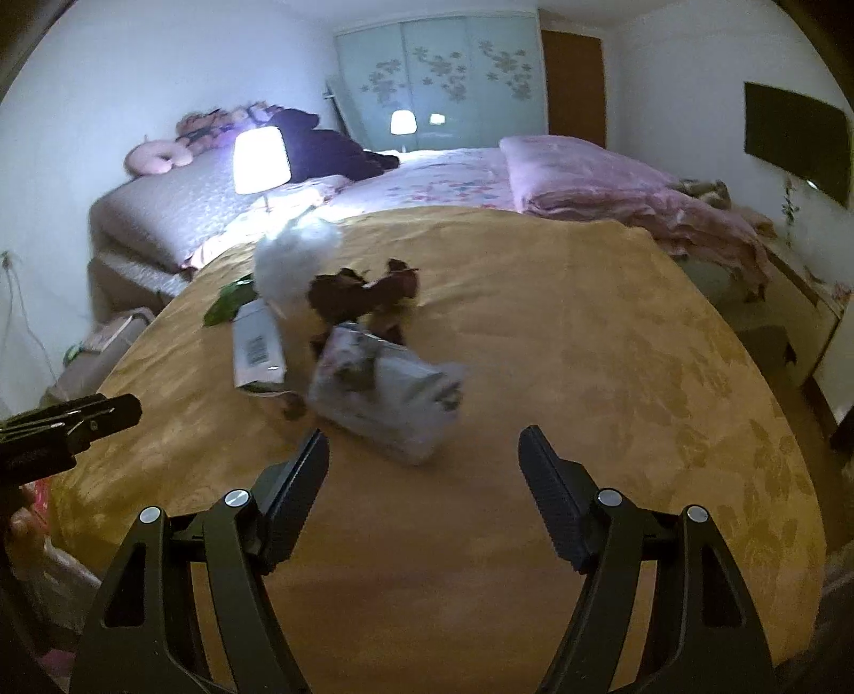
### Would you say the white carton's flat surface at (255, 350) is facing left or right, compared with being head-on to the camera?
Left.

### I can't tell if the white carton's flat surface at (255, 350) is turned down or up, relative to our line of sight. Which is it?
Up.

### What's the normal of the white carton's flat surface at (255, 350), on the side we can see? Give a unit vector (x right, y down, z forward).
(-0.11, -0.75, -0.65)

